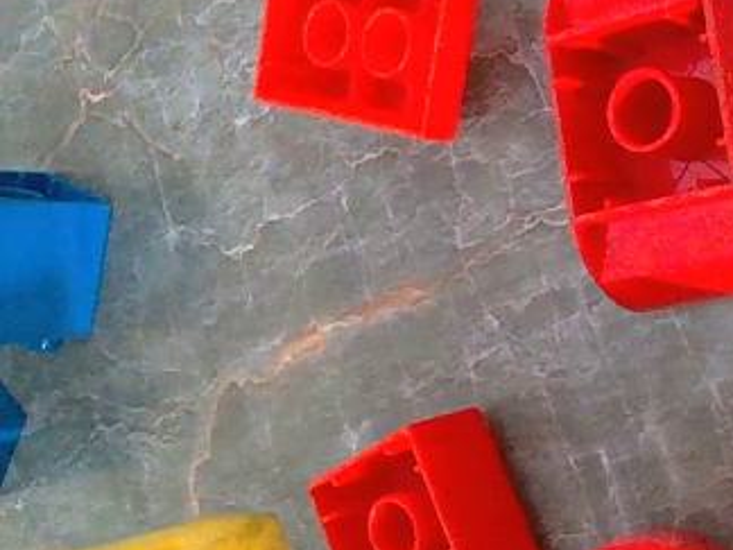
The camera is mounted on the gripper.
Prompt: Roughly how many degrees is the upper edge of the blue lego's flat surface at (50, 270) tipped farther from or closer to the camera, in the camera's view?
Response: Closer to the camera by 20 degrees

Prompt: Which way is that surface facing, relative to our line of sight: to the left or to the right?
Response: To the right

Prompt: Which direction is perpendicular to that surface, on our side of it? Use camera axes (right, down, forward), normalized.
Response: x=0.63, y=0.32, z=-0.71

